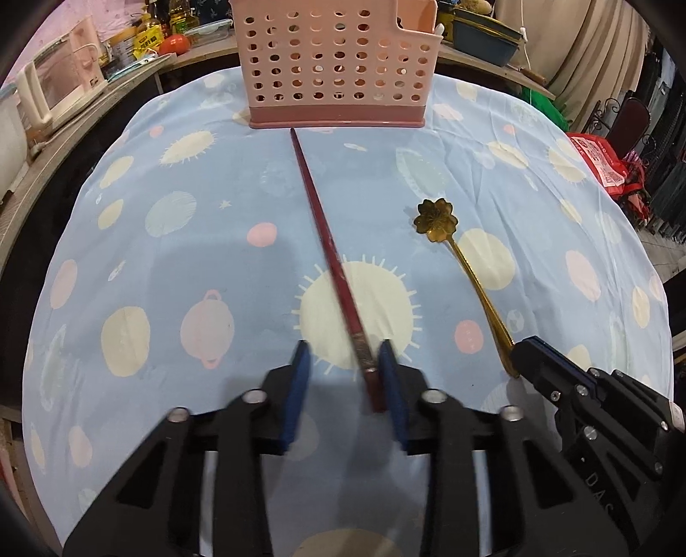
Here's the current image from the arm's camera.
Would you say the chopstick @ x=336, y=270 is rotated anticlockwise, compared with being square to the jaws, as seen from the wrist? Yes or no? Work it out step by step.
Ends: upper x=291, y=129; lower x=382, y=412
Axis, lower to upper (right, down, forward): (-0.28, -0.84, 0.46)
Fingers: (-0.01, -0.27, 0.96)
Result: Yes.

